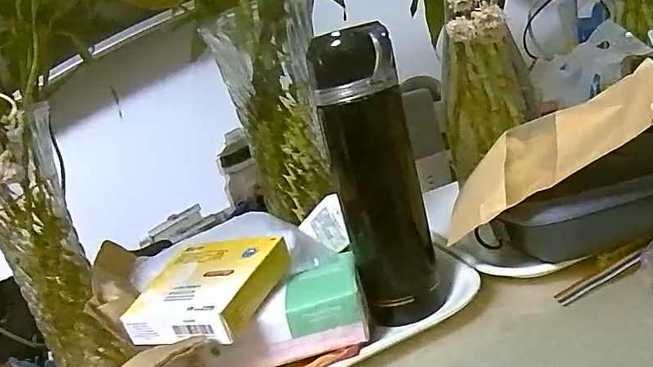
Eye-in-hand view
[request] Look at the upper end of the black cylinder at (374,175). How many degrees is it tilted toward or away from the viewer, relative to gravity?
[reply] away by 1 degree
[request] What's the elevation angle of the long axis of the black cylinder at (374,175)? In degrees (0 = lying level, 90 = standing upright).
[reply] 87 degrees
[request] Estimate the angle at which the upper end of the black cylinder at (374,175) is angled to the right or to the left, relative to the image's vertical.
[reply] left by 13 degrees
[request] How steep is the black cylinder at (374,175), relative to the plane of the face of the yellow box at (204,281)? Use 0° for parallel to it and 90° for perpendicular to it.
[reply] 79 degrees
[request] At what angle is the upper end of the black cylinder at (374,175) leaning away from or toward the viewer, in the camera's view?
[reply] toward by 13 degrees
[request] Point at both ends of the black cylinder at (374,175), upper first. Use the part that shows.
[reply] (344,28) and (411,323)
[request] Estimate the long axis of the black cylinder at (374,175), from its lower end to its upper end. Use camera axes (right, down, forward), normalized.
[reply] [-0.28, -0.94, -0.21]
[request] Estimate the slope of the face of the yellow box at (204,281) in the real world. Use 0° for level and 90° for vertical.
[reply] 10 degrees
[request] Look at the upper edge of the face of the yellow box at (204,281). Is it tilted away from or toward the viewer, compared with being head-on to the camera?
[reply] away
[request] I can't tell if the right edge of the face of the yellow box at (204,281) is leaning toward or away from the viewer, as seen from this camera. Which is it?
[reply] toward
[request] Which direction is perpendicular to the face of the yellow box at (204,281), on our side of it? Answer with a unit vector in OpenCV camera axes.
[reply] [-0.26, -0.89, -0.38]
